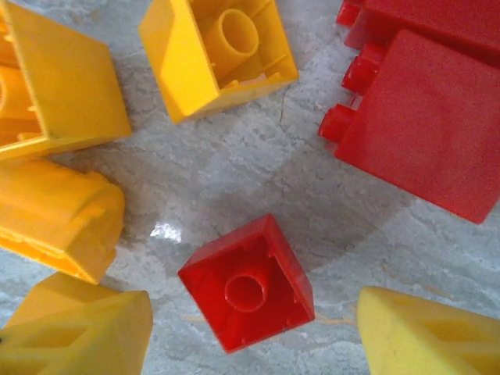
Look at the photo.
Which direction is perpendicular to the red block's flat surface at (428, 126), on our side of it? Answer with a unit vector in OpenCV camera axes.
(-0.17, 0.20, -0.96)

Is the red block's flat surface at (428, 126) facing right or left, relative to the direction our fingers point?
Left.

